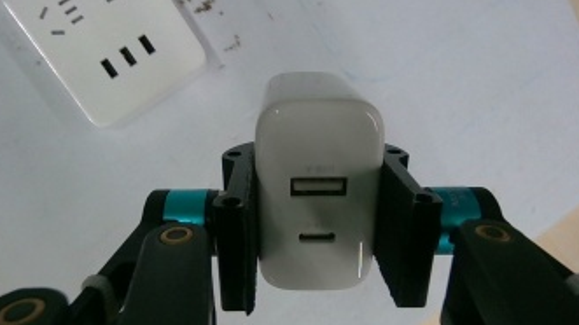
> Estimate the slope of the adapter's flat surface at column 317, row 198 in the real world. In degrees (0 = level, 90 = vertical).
15°
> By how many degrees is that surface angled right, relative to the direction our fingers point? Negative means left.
0
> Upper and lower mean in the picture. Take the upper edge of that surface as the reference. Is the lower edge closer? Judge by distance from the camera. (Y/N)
N
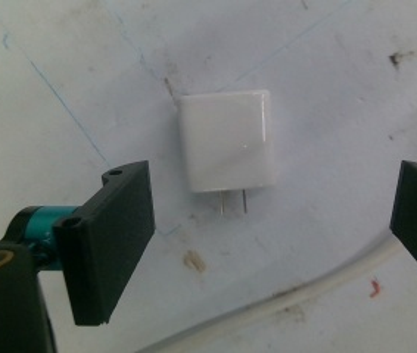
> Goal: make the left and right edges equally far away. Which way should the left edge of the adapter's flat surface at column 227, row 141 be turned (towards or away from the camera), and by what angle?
Turn it towards the camera by 4°
